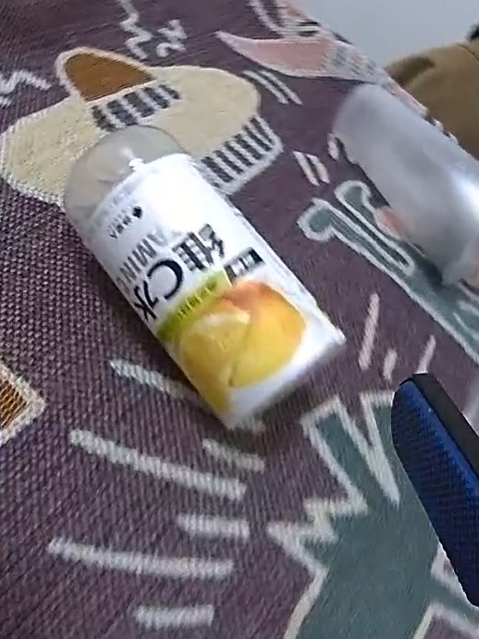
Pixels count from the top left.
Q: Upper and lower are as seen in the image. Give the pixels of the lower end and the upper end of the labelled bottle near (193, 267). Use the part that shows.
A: (289, 392) and (98, 142)
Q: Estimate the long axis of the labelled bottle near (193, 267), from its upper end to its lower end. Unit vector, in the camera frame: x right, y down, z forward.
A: (0.61, 0.79, -0.12)
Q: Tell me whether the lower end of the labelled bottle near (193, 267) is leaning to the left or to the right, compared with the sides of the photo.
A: right
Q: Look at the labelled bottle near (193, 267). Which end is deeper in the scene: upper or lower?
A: upper
